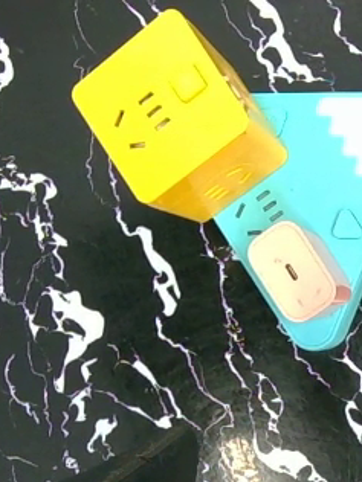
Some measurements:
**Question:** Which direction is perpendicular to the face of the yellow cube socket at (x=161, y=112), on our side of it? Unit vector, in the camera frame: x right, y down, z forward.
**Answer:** (-0.43, -0.08, -0.90)

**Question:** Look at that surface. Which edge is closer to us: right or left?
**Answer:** The right edge.

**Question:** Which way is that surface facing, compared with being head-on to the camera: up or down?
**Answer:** Up.

